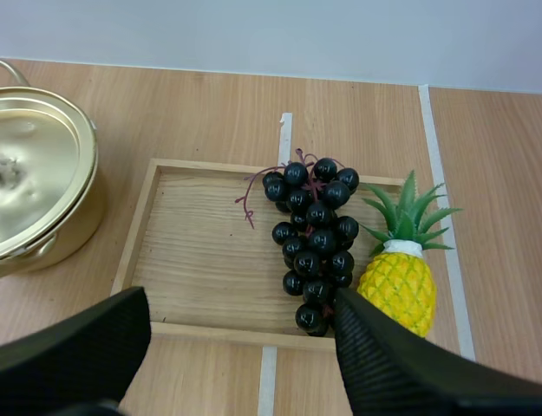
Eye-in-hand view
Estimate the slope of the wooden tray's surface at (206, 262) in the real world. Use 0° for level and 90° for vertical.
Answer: 0 deg
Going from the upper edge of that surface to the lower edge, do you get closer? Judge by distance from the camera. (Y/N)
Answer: Y
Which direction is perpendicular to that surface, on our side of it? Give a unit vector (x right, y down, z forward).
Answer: (0.00, -0.44, -0.90)
